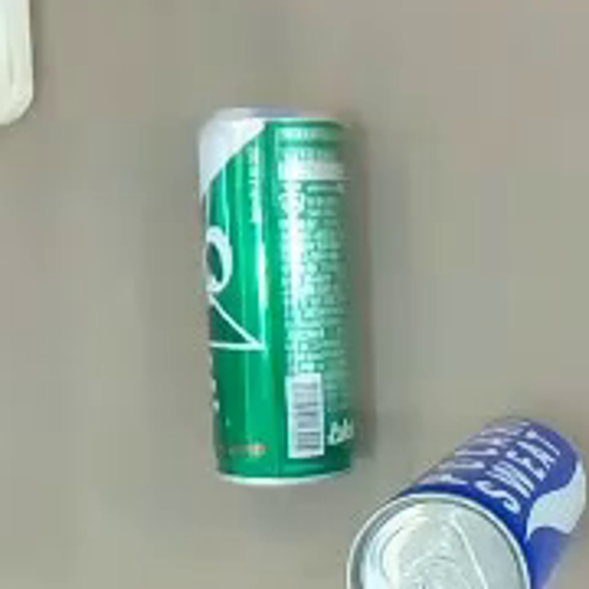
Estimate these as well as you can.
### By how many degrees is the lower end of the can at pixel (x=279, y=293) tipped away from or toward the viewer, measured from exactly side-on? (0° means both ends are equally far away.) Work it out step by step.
Ends: lower (x=290, y=481); upper (x=265, y=106)
Axis, upper to lower (right, down, forward): x=0.06, y=1.00, z=0.03
Result: away by 2 degrees

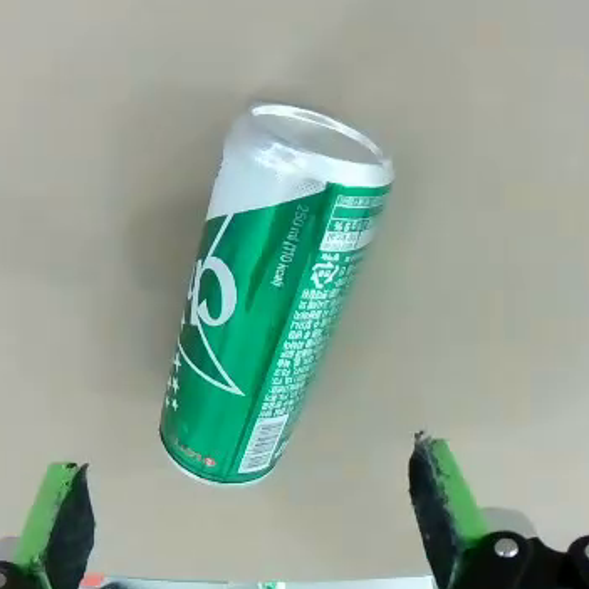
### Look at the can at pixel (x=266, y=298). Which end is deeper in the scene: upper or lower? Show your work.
Ends: lower (x=210, y=481); upper (x=322, y=114)
Axis, upper to lower (right, down, forward): x=-0.28, y=0.85, z=0.45
Result: lower

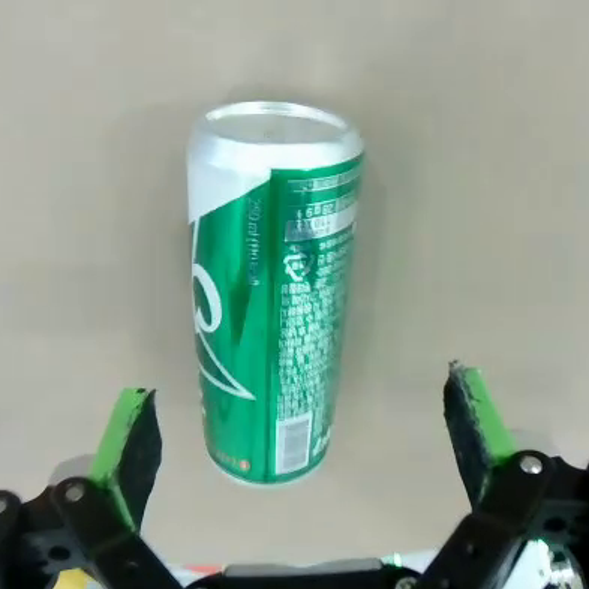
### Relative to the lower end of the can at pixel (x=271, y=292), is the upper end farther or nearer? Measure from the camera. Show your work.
Ends: upper (x=280, y=102); lower (x=266, y=483)
Axis, lower to upper (right, down, forward): x=0.05, y=-0.86, z=-0.51
Result: nearer

